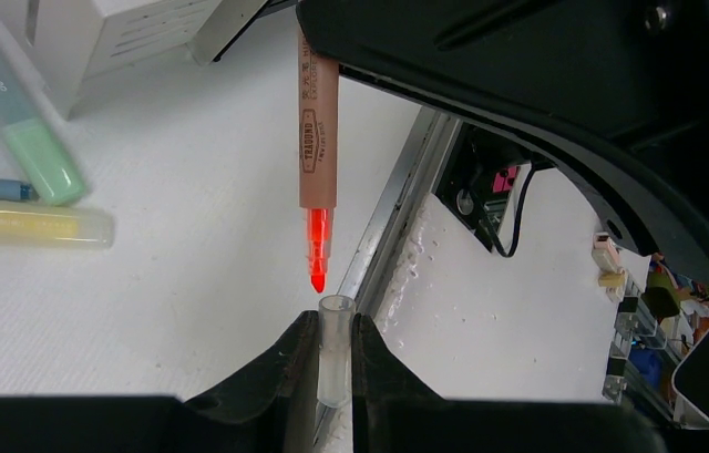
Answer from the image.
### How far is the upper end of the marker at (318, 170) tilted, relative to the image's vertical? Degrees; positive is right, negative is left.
0

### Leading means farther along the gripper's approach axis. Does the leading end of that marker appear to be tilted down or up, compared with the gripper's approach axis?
up

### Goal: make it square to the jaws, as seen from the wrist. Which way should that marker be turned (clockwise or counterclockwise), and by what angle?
turn it counterclockwise by 1°

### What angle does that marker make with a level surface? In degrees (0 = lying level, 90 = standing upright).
15°

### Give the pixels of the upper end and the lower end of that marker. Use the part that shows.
(319, 32) and (318, 292)

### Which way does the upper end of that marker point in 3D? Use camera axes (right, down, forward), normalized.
(0.03, -0.98, -0.19)

